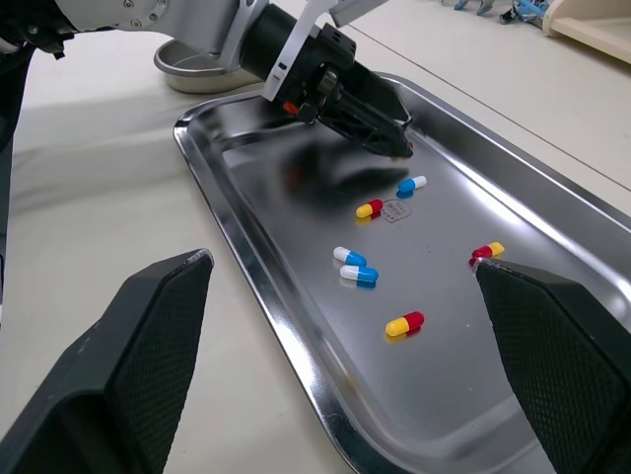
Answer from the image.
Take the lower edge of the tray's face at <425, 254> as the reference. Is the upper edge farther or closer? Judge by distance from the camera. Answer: Farther.
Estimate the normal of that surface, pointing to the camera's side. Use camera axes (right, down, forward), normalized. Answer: x=0.03, y=-0.70, z=-0.71
